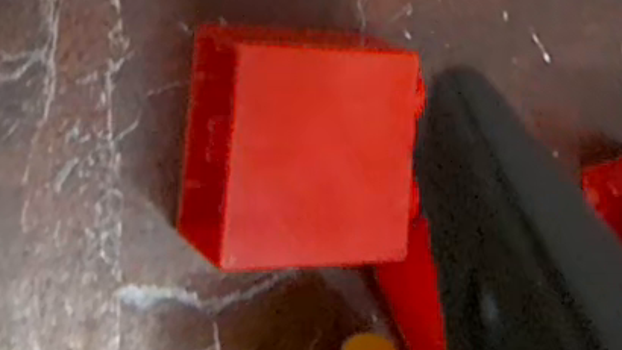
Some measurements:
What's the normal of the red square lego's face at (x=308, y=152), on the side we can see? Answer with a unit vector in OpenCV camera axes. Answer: x=0.55, y=0.29, z=-0.78
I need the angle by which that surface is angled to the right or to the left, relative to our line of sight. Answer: Right by 35°.
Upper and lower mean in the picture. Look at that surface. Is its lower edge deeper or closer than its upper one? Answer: Deeper.
